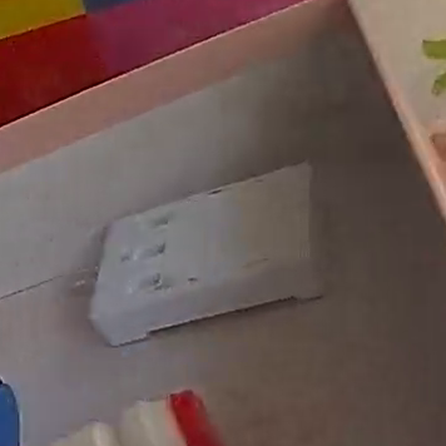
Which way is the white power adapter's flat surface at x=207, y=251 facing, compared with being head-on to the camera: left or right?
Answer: left
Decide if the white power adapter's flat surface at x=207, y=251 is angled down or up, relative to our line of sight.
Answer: up
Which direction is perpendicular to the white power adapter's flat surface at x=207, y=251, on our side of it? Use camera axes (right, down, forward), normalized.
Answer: [-0.42, -0.67, -0.61]
